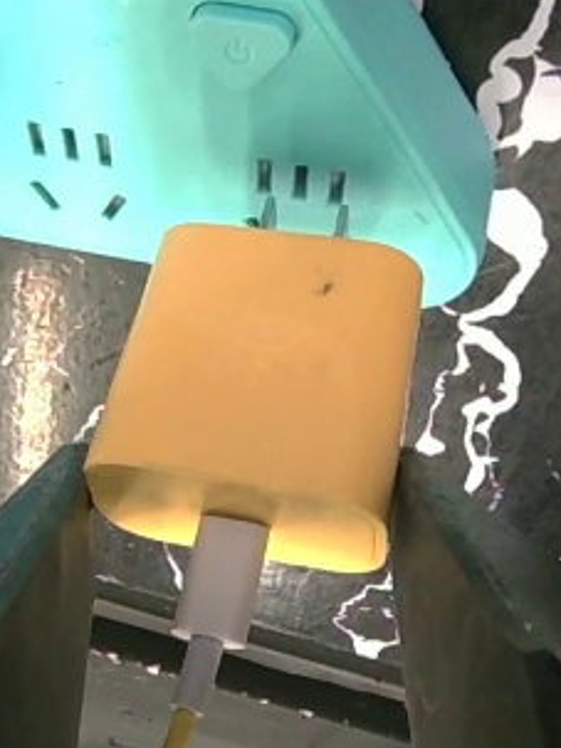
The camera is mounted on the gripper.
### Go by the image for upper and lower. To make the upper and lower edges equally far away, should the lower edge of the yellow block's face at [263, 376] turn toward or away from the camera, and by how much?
turn it away from the camera by 27°

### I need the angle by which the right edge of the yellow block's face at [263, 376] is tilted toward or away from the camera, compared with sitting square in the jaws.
toward by 3°

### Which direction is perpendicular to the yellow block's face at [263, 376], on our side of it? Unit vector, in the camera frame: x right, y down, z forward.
x=-0.04, y=-0.45, z=-0.89

